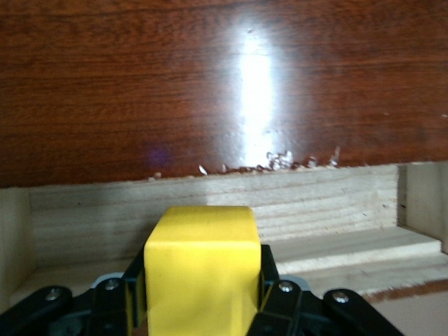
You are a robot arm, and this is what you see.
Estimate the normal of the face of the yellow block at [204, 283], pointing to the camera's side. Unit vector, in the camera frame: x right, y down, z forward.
(0.02, 0.18, -0.98)
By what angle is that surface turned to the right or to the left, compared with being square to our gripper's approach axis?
Right by 2 degrees.
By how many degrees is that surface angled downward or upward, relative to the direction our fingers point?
Down by 1 degree.
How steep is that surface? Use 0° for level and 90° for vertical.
10 degrees.
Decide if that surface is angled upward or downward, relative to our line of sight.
Down.
